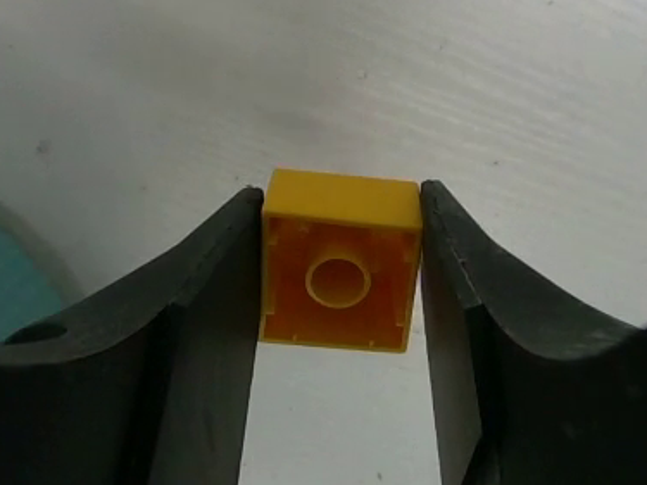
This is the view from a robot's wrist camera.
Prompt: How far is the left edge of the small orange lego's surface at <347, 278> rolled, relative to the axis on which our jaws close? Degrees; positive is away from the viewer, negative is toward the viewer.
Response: 2

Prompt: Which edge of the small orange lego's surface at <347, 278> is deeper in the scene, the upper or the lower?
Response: the lower edge

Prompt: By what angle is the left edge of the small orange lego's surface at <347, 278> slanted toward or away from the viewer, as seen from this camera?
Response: 5 degrees away from the viewer

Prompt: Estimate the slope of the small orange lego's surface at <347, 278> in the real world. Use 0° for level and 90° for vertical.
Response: 10 degrees

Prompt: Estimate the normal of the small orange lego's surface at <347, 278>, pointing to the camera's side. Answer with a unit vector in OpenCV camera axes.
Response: [-0.10, 0.54, -0.83]

